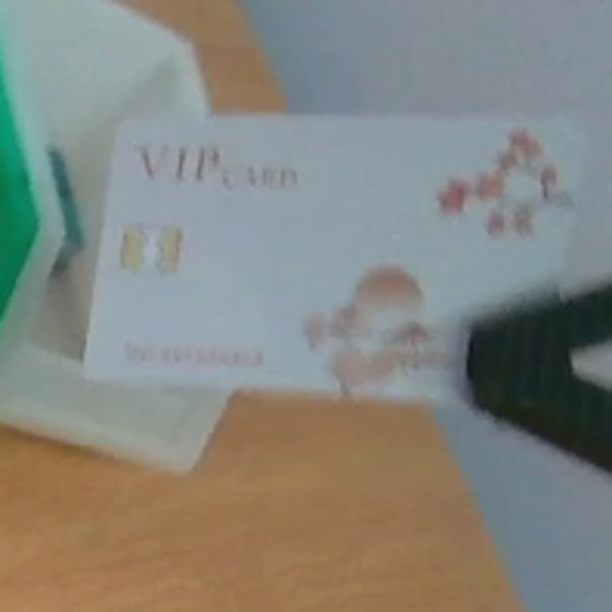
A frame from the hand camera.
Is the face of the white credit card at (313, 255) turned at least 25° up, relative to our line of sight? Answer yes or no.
No.
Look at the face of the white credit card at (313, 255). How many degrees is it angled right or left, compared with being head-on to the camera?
Right by 6°.
